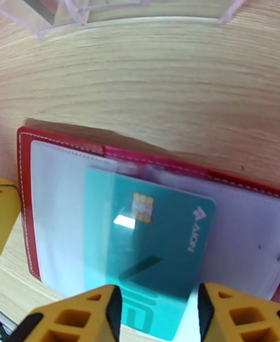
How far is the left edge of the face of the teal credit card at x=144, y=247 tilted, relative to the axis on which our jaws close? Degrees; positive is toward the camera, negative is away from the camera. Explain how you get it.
Normal (right, down, forward): [-0.41, 0.18, -0.89]
Line between the fingertips: [1.00, -0.01, -0.07]
Result: -20

